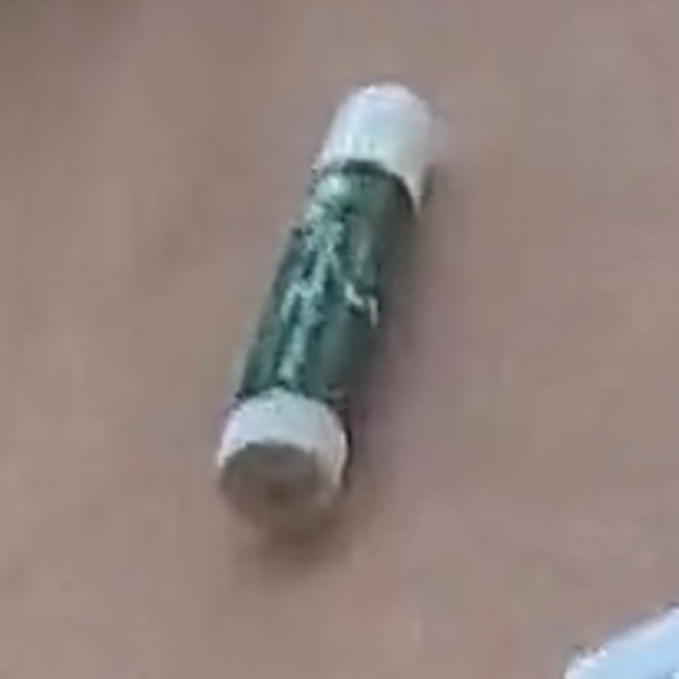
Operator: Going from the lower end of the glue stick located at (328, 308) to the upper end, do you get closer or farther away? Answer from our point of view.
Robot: farther away
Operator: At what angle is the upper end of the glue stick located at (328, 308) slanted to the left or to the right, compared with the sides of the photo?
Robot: to the right by 18°
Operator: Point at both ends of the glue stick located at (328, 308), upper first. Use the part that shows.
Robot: (407, 88) and (262, 533)
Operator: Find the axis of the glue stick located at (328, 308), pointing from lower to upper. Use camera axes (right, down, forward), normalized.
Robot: x=0.19, y=-0.67, z=0.72
